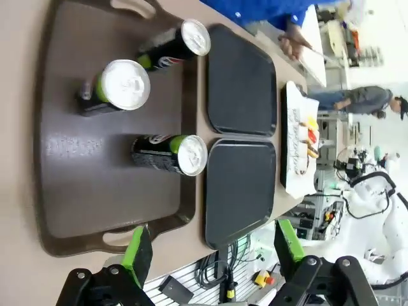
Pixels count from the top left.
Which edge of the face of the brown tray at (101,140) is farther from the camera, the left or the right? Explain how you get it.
Normal (right, down, forward): (0.74, 0.05, -0.67)
Result: the right edge
